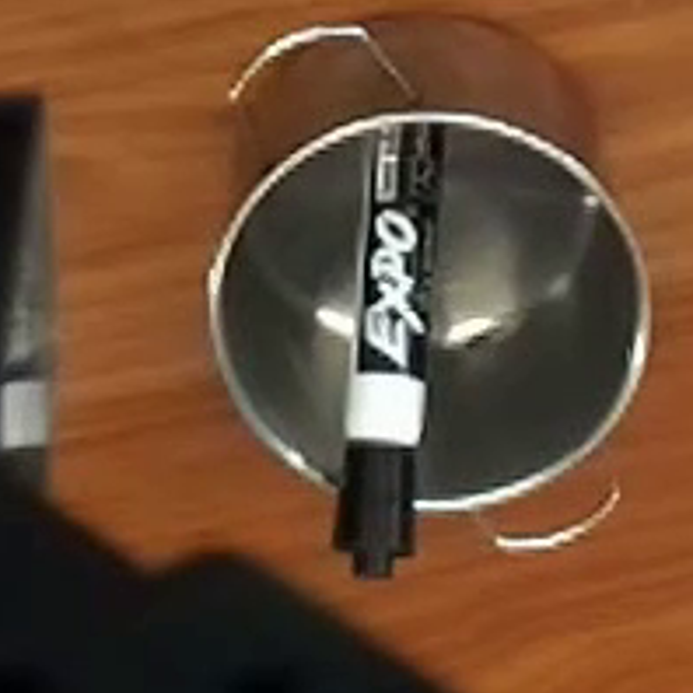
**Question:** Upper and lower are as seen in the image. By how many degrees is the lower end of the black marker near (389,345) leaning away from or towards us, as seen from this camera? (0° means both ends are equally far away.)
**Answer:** 6 degrees towards.

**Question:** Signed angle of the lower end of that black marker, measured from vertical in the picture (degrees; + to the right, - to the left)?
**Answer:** -5

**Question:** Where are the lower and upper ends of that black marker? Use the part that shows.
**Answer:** (370,576) and (408,122)

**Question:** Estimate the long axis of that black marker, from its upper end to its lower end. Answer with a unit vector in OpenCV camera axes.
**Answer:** (-0.09, 0.99, -0.09)

